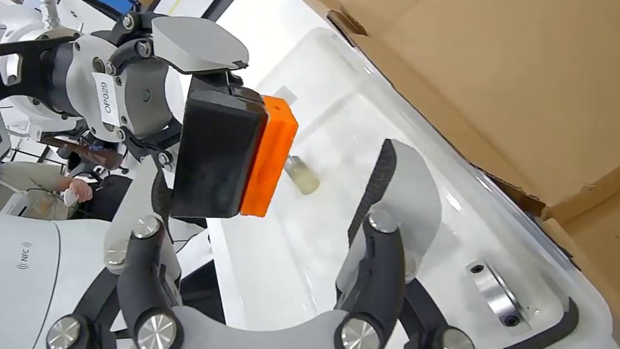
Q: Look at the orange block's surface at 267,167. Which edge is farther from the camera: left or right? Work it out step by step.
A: Normal (right, down, forward): (0.34, 0.51, -0.79)
Result: The right edge.
